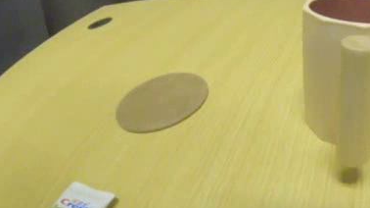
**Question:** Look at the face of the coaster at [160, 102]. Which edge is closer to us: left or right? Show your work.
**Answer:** Normal (right, down, forward): x=-0.28, y=-0.79, z=-0.55
Result: the right edge

